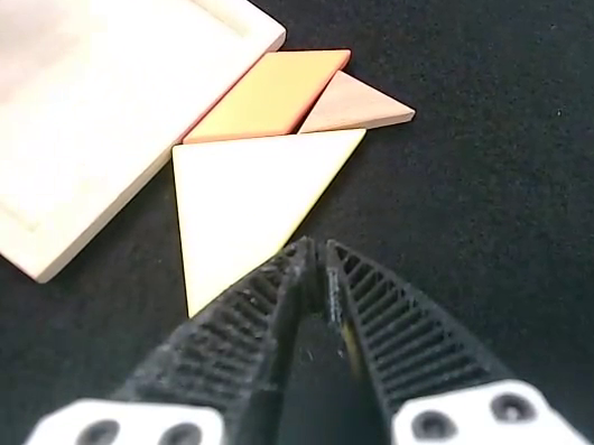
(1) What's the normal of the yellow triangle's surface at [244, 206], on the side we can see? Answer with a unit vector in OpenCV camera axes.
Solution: x=0.15, y=-0.30, z=-0.94
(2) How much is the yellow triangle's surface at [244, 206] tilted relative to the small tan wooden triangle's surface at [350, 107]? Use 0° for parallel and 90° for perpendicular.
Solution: 2 degrees
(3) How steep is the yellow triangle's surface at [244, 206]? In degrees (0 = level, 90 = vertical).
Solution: 2 degrees
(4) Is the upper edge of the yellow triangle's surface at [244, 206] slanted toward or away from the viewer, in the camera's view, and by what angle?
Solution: Away from the viewer by 19 degrees
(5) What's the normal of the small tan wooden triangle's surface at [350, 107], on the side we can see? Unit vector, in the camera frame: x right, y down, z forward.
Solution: x=0.15, y=-0.26, z=-0.95
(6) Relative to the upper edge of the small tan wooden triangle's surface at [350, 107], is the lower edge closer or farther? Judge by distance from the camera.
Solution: Closer
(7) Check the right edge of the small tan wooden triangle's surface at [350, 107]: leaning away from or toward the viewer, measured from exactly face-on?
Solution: Away from the viewer
